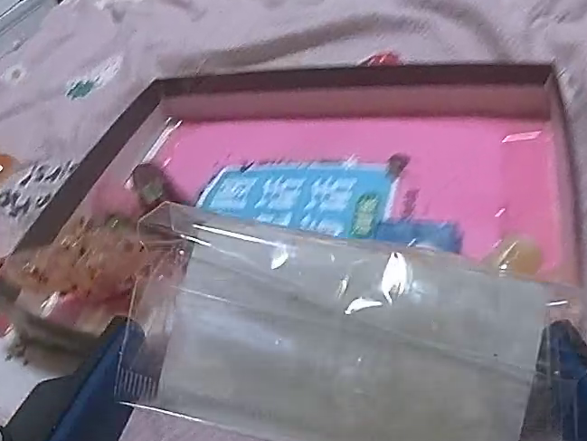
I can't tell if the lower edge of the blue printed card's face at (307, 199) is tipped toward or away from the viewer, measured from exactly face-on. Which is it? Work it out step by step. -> Normal (right, down, forward): [-0.23, -0.71, -0.66]
Result: Toward.
